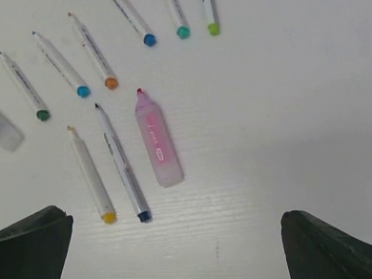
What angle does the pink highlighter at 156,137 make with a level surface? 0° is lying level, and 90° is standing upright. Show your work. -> Ends: upper 139,89; lower 172,185
Axis, lower to upper (right, down, forward): [-0.33, -0.90, 0.28]
Up: [-0.22, -0.29, -0.93]
Result: 5 degrees.
